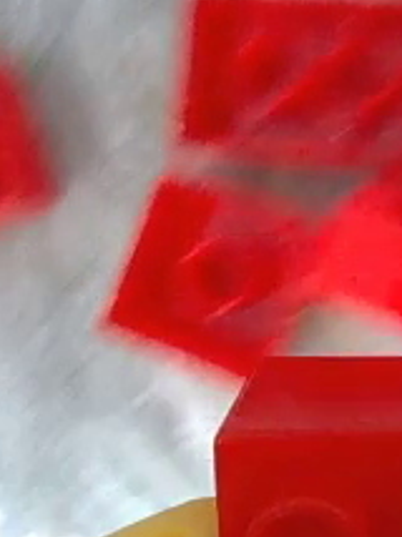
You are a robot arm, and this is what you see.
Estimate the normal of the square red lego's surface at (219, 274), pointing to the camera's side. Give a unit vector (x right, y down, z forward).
[-0.29, 0.11, -0.95]
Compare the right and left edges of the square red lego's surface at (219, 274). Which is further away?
The left edge
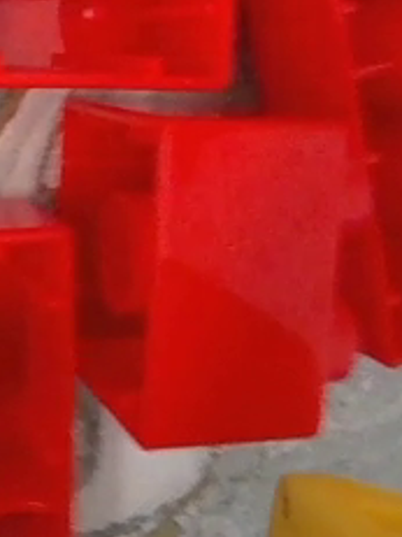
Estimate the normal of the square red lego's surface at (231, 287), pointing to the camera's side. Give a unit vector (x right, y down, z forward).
[0.37, 0.25, -0.89]
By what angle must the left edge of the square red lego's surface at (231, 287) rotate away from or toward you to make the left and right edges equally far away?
Turn it 24° away from me
